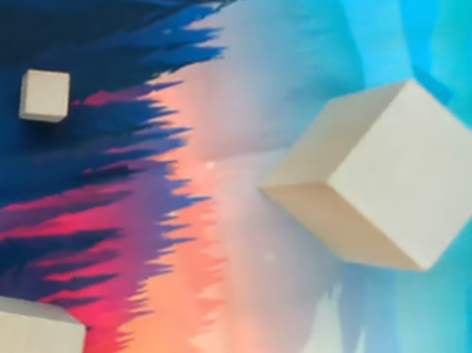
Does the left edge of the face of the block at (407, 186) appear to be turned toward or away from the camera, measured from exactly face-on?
toward

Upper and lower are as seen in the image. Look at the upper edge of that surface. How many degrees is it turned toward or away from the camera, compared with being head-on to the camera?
3° away

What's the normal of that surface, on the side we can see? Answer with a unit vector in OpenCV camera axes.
(0.41, -0.06, -0.91)

